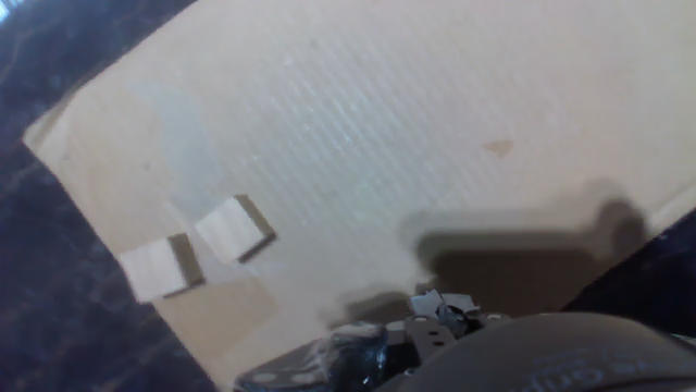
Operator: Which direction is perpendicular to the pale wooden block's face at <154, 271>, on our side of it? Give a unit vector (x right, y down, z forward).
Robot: x=-0.03, y=0.03, z=-1.00
